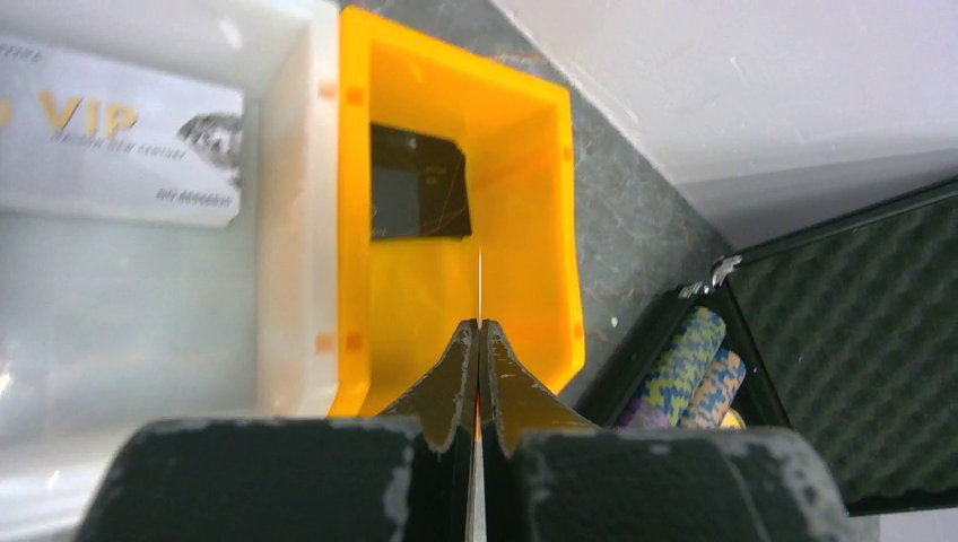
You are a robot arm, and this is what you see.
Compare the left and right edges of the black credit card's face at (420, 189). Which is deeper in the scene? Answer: right
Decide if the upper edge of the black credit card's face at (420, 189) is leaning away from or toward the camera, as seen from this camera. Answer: away
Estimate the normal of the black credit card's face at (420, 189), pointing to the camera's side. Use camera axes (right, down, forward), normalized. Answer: [0.57, -0.09, -0.81]
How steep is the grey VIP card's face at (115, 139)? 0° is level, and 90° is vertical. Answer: 4°
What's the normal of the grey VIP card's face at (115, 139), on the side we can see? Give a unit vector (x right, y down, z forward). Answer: [0.56, -0.04, -0.83]
